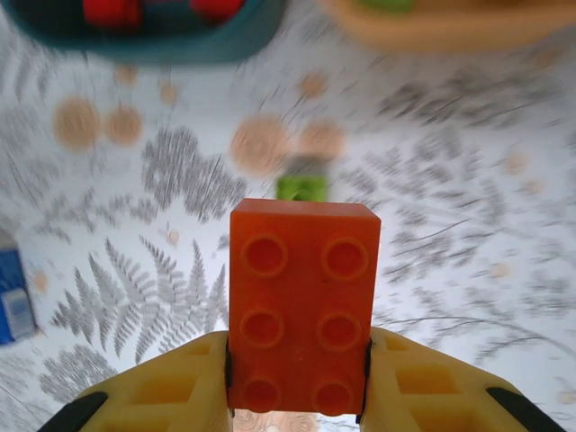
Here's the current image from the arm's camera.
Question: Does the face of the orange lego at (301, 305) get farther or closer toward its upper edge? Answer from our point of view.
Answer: Closer

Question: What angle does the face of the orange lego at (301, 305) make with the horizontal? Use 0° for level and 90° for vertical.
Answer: 11 degrees

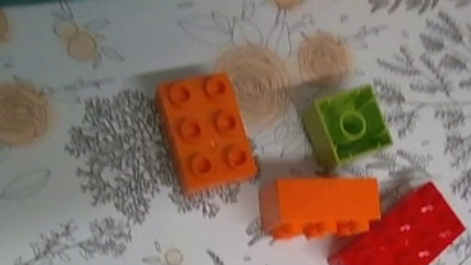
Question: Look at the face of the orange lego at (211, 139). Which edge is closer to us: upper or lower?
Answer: The lower edge

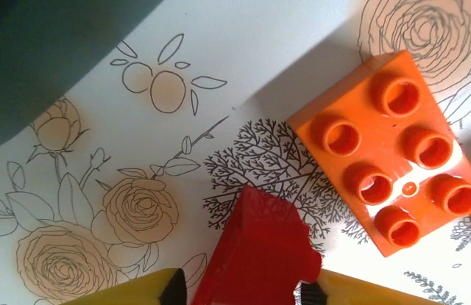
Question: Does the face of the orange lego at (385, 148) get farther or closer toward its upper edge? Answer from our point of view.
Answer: Closer

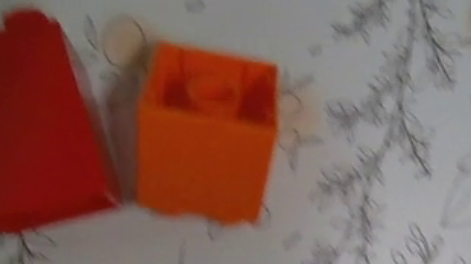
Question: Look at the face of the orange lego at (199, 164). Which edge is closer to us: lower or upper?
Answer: The upper edge

